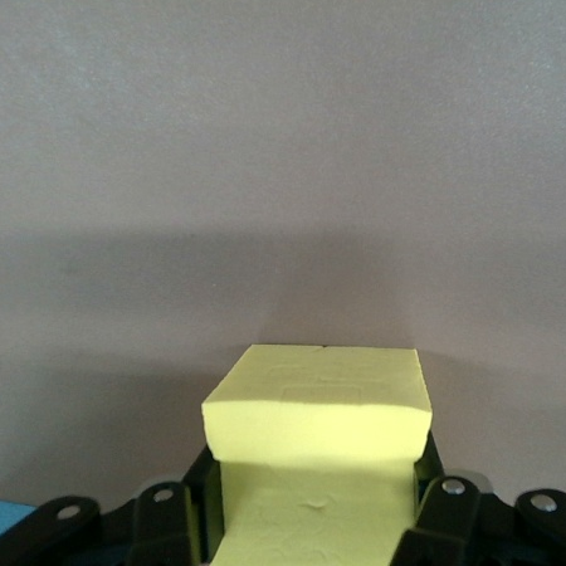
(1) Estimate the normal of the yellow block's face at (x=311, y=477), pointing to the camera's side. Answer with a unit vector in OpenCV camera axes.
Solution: (-0.19, 0.08, -0.98)
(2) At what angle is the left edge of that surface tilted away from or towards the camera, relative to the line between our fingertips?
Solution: 3 degrees away from the camera.
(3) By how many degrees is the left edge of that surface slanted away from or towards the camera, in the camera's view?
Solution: 8 degrees away from the camera.
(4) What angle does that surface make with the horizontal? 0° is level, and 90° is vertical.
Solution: 8 degrees.
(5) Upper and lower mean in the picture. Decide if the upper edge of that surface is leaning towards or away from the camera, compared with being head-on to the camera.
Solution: Towards the camera.
